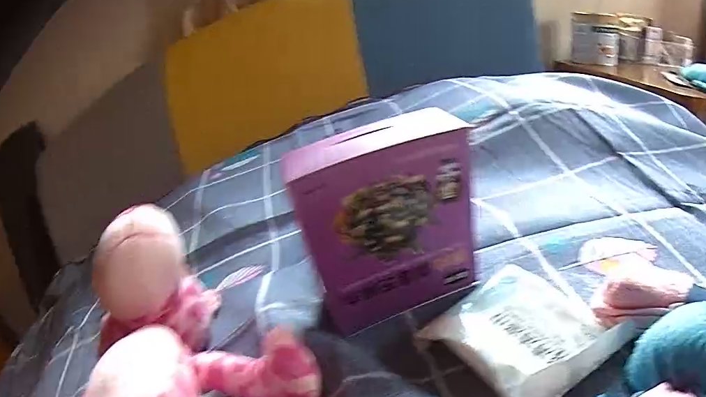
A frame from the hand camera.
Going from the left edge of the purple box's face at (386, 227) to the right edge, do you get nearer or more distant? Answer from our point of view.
More distant.
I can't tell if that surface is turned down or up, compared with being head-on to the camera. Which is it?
Down.
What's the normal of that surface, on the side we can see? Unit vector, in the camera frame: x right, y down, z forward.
[0.21, 0.35, -0.91]
